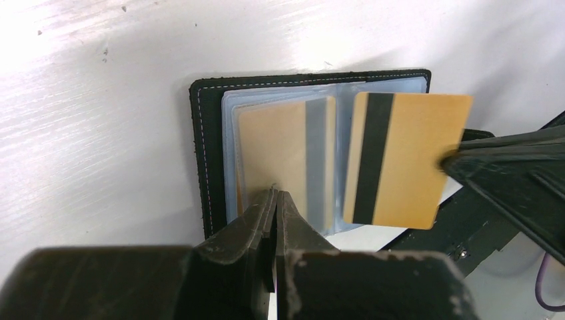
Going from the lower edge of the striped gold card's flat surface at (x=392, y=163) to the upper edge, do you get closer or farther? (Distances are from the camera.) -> closer
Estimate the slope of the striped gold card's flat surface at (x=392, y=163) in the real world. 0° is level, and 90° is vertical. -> 41°
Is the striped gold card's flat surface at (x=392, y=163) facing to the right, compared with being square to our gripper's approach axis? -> no
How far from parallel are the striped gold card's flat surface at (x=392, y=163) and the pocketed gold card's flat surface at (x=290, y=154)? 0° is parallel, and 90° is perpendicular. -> 41°
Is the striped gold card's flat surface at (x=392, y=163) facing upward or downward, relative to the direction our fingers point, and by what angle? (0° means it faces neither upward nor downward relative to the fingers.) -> up by 26°
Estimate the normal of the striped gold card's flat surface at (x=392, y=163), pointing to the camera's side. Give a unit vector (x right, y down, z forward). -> (-0.21, 0.40, -0.89)
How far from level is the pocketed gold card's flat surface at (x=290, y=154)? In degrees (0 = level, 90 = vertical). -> 0°
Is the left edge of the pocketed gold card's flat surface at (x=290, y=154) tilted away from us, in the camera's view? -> no
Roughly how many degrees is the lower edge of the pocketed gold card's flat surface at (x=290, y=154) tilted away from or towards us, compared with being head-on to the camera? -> away by 19°
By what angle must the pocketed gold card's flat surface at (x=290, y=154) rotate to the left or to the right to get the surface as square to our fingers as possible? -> turn it left by 34°
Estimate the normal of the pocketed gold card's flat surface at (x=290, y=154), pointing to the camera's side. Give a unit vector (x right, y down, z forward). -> (0.48, 0.30, -0.83)
